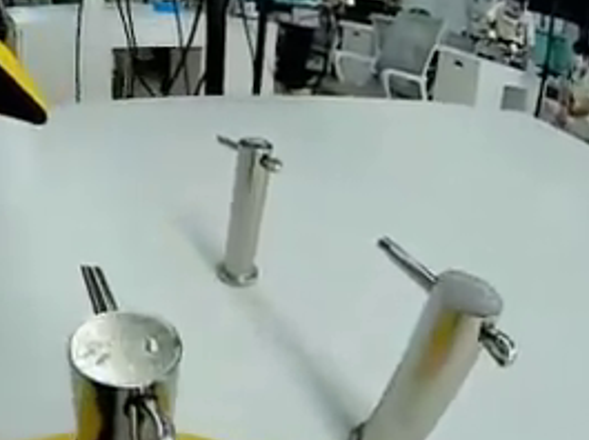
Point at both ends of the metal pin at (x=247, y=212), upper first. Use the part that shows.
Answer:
(x=258, y=138) and (x=233, y=285)
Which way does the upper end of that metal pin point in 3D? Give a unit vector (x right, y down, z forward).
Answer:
(0.20, -0.87, -0.45)
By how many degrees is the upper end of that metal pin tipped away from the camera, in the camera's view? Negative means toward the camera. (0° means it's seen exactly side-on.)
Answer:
-27
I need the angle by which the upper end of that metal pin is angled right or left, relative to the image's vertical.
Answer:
9° right
